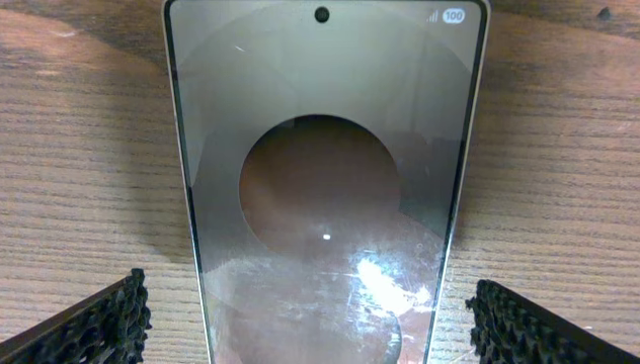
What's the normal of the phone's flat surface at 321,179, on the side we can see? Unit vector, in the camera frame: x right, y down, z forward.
[-0.02, 0.33, -0.94]
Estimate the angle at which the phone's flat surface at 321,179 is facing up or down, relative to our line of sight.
down by 19°
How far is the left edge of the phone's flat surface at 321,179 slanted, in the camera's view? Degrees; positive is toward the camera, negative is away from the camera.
-1
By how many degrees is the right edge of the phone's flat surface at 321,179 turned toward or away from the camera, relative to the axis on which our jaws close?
toward the camera by 1°
